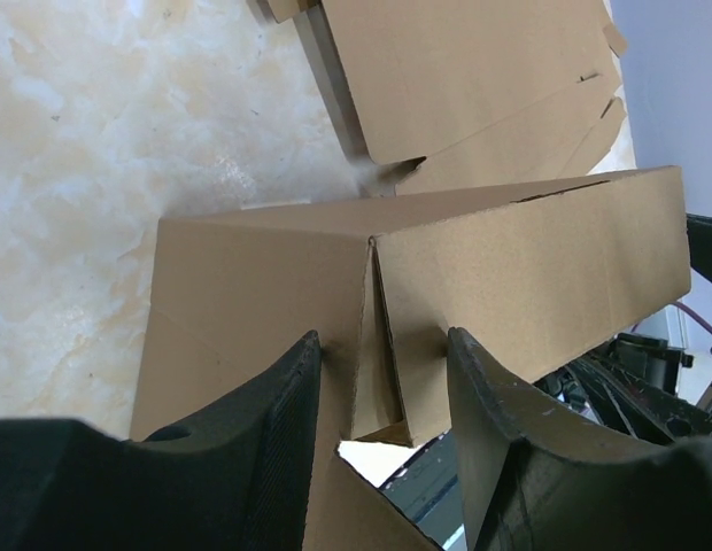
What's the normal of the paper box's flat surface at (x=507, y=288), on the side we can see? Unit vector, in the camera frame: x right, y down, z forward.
[0.52, 0.06, -0.85]
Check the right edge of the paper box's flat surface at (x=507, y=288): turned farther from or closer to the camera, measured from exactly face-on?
farther
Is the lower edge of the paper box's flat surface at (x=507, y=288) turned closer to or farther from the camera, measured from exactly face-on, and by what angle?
farther by 7 degrees
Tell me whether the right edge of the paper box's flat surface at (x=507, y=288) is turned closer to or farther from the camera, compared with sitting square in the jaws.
farther
